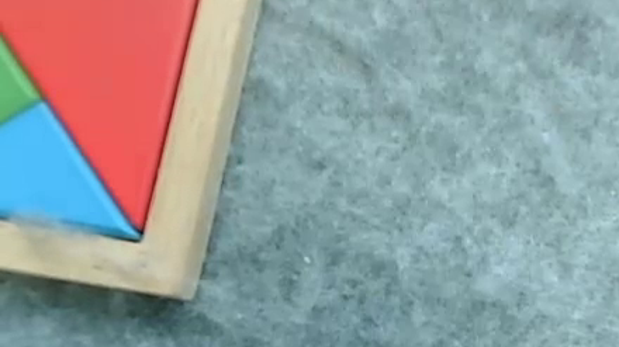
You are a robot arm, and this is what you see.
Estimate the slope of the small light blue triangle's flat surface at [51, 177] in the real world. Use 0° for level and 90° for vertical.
2°
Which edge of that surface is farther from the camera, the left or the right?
left
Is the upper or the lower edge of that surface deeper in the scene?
upper
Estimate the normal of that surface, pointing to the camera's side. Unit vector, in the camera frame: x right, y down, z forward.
x=-0.16, y=-0.27, z=-0.95
